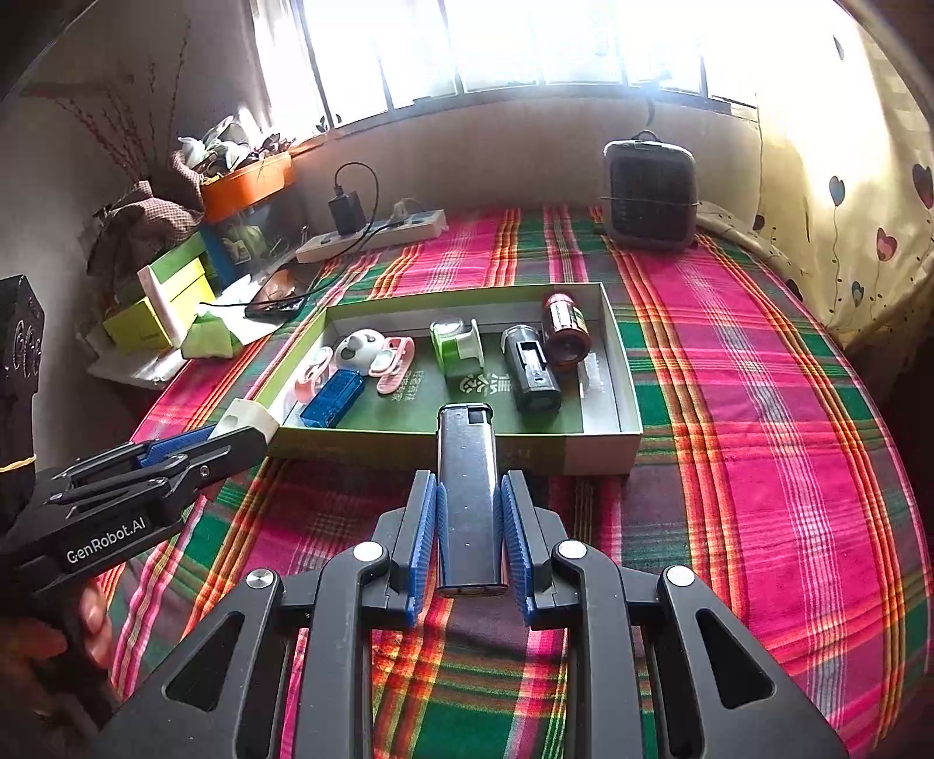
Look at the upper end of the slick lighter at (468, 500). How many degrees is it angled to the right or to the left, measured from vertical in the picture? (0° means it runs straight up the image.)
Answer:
2 deg left
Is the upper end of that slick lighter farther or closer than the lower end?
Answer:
farther
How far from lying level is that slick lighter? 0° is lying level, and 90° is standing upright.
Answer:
3 deg
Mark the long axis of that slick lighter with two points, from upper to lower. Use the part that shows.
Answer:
(464, 403) and (472, 596)
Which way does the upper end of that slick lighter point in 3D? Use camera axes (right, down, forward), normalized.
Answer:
(-0.03, -0.62, 0.78)
